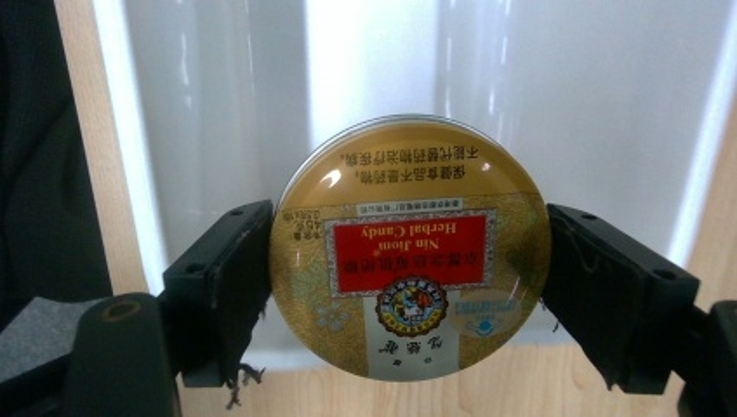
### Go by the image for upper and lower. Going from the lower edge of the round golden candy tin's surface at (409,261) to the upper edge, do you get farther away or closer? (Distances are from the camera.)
closer

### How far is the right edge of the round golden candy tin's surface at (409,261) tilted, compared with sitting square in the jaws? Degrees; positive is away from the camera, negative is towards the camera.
2

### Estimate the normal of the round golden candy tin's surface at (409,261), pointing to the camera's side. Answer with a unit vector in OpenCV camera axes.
x=0.04, y=0.27, z=-0.96

